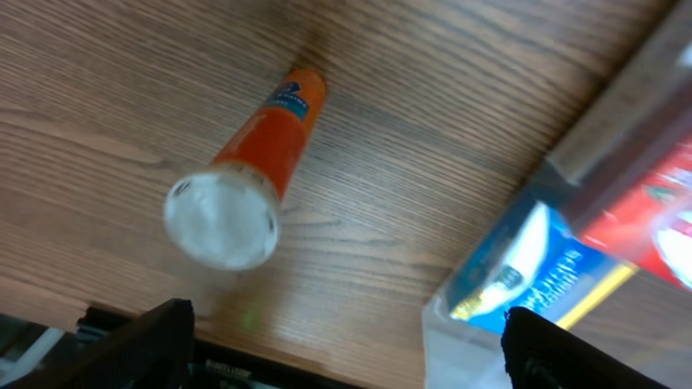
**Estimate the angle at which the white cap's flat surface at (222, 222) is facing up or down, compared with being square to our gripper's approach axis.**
5° down

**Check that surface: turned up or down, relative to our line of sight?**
down

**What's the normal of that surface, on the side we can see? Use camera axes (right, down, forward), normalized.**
[-0.06, 0.51, -0.86]

